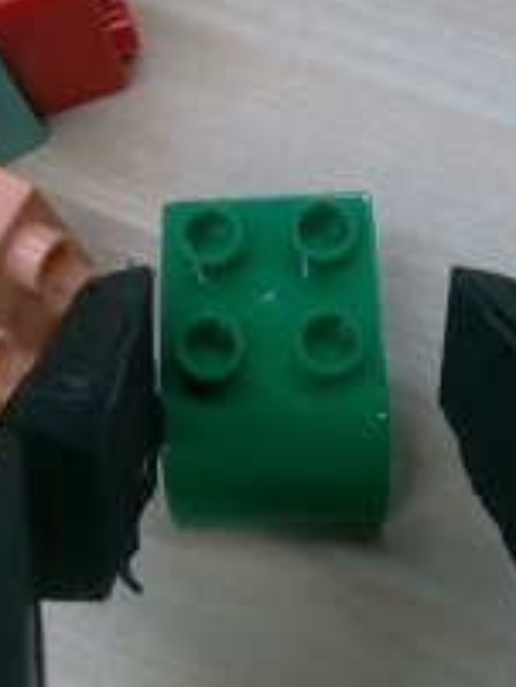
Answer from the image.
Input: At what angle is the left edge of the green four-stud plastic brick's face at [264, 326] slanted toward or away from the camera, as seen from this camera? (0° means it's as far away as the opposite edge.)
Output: 1 degree away from the camera
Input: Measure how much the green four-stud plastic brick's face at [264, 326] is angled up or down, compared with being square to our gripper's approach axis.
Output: 32 degrees up
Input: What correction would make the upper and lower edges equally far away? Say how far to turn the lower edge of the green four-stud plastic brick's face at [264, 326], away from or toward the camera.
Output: turn it 10 degrees away from the camera
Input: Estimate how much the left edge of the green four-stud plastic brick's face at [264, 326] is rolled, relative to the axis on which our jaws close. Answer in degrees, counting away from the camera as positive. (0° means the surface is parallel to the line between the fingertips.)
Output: 4
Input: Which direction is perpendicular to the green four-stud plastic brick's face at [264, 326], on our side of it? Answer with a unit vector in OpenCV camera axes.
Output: x=-0.03, y=-0.15, z=-0.99
